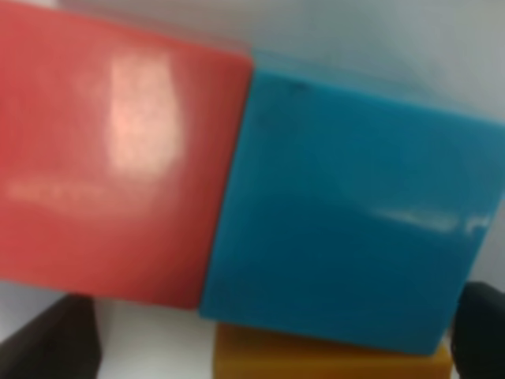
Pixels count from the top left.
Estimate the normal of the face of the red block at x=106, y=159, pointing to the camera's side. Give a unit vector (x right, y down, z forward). [0.03, 0.31, -0.95]
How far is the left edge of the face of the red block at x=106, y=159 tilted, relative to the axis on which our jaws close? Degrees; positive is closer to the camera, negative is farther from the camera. 0
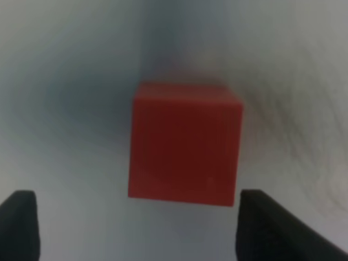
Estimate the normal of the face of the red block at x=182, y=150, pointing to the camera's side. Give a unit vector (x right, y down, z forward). [0.00, 0.21, -0.98]
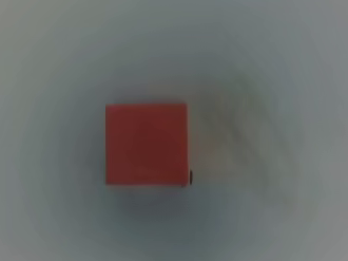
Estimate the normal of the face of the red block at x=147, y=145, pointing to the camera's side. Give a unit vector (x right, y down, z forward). [-0.03, -0.10, -0.99]
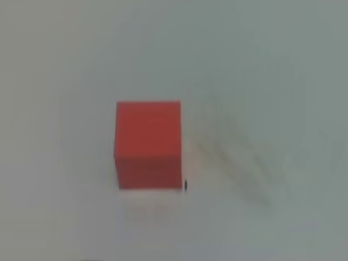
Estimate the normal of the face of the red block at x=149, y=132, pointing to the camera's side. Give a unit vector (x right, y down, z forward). [-0.03, -0.58, -0.81]
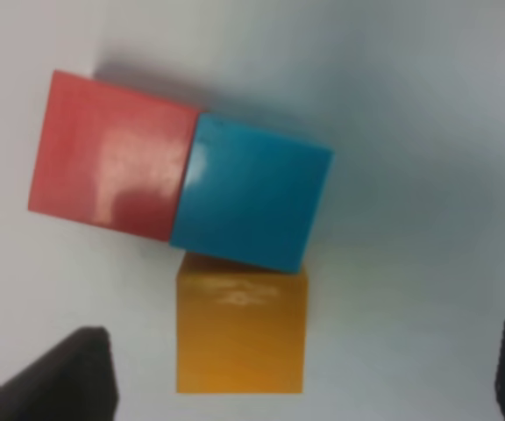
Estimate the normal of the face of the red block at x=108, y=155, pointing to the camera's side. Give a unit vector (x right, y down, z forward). [0.03, 0.19, -0.98]
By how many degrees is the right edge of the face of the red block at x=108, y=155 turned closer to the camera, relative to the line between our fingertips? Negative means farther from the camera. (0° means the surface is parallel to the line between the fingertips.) -3
